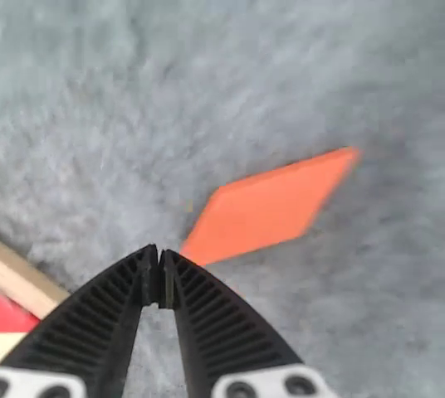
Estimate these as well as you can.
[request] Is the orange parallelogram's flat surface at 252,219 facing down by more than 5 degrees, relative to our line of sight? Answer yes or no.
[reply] yes
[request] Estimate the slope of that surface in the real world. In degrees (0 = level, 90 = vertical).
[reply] 0 degrees
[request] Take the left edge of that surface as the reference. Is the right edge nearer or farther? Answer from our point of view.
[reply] farther
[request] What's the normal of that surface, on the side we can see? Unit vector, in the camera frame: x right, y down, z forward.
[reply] [0.19, 0.34, -0.92]
